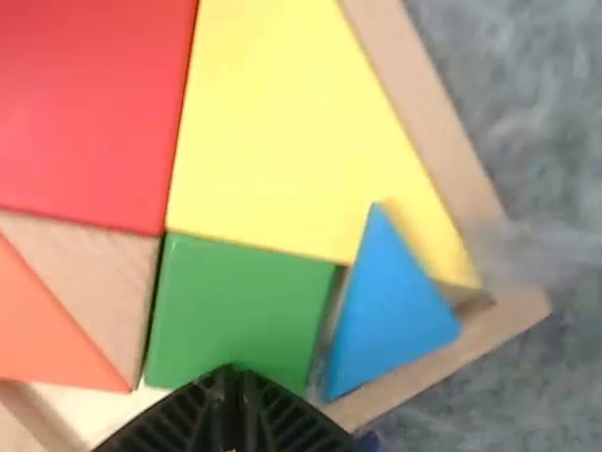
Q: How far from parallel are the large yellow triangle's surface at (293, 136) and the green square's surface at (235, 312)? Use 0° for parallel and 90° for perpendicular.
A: 1 degree.
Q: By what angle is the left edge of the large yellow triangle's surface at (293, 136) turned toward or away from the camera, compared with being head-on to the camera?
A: Toward the camera by 7 degrees.
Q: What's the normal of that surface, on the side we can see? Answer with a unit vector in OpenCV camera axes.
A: [0.14, 0.19, -0.97]
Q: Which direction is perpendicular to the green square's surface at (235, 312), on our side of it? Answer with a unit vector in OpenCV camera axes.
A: [0.13, 0.21, -0.97]
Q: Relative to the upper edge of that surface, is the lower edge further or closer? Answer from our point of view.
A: Further.
